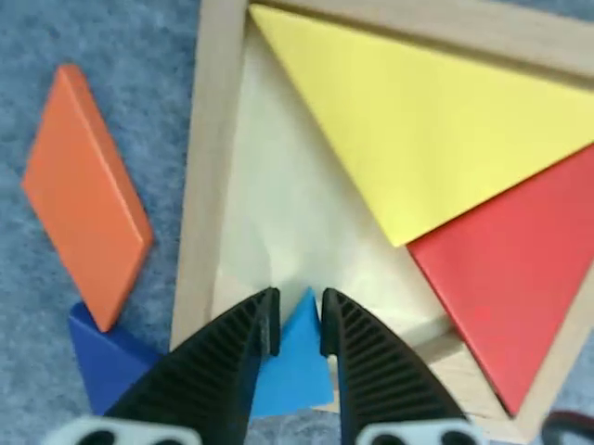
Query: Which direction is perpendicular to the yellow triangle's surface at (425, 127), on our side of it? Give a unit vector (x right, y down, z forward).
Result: [-0.05, 0.33, -0.94]
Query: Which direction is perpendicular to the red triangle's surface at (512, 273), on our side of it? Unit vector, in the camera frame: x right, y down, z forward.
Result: [-0.03, 0.34, -0.94]
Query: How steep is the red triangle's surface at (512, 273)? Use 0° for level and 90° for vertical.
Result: 2 deg.
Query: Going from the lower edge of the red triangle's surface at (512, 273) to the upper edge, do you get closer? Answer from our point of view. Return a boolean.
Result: True
